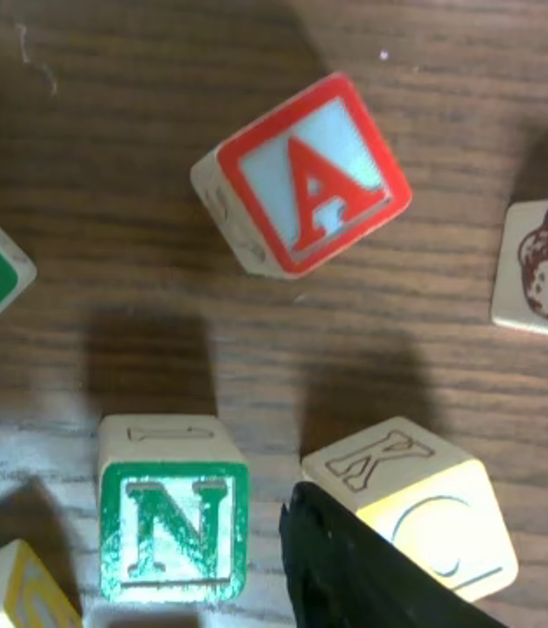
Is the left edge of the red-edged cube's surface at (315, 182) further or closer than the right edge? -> closer
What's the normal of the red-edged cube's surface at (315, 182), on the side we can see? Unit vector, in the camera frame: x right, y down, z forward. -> (0.30, 0.12, -0.95)
